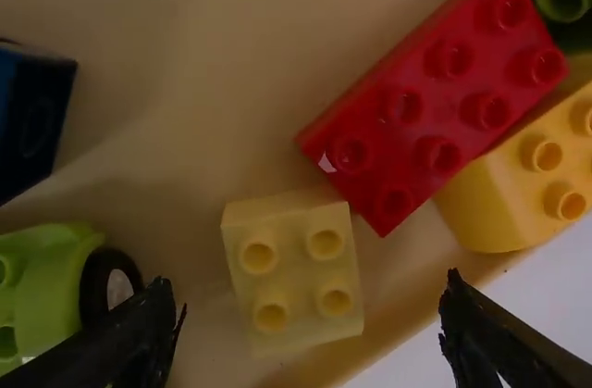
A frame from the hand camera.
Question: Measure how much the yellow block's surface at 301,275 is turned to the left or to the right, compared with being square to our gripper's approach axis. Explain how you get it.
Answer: Normal (right, down, forward): (0.07, 0.23, -0.97)
Fingers: (0.02, -0.50, 0.87)
Result: right by 6°

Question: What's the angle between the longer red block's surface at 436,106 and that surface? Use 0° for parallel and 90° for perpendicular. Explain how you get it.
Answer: Normal (right, down, forward): (0.05, 0.22, -0.97)
Other normal: (0.07, 0.23, -0.97)
Result: 1°

